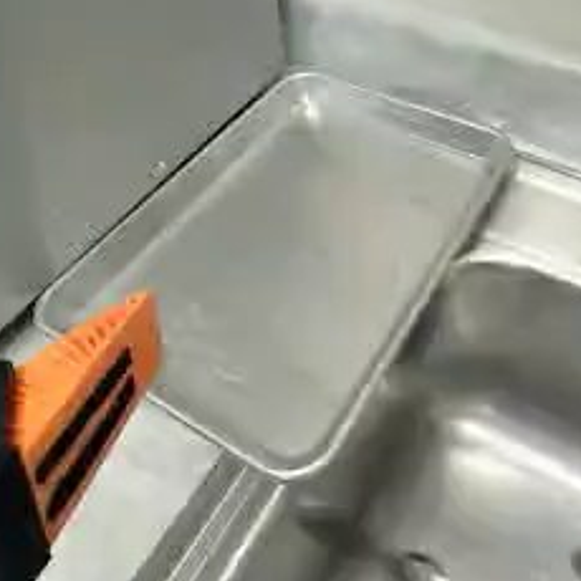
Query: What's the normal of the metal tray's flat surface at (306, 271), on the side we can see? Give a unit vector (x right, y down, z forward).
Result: [-0.14, -0.56, -0.81]
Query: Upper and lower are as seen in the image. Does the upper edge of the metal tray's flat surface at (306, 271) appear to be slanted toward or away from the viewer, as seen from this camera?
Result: Away
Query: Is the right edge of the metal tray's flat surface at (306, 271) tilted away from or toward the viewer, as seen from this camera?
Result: Toward
